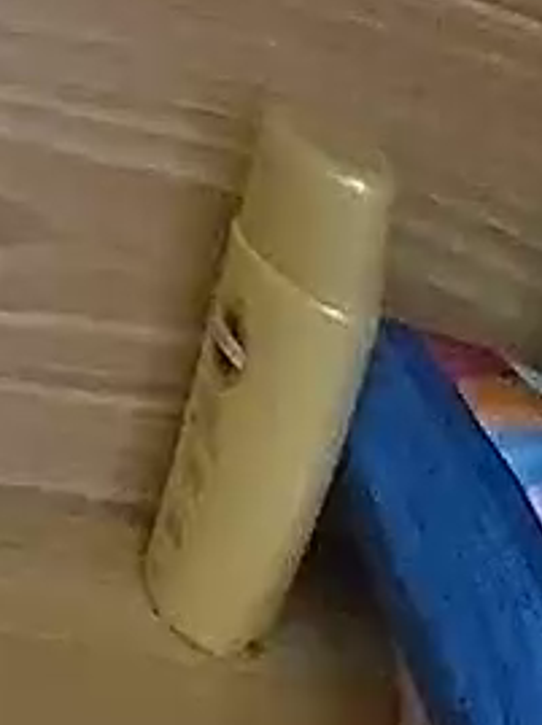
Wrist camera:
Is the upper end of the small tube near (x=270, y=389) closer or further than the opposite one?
Closer.
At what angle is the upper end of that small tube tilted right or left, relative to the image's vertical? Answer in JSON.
{"direction": "right", "degrees": 14}
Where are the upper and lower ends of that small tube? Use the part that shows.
(x=327, y=122) and (x=193, y=651)
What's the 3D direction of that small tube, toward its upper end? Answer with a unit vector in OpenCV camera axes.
(0.28, -0.89, -0.37)
